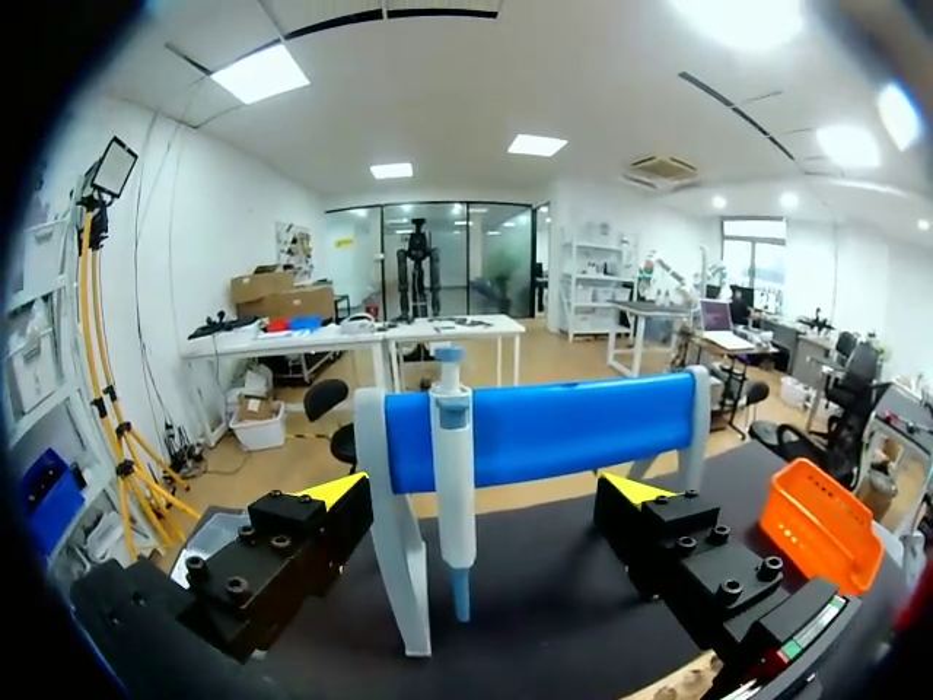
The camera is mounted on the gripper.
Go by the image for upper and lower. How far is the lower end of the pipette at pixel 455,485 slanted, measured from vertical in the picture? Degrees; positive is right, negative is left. 3
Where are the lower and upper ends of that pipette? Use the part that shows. 465,622 and 449,344
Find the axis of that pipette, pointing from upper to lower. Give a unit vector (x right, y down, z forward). x=0.02, y=1.00, z=0.04
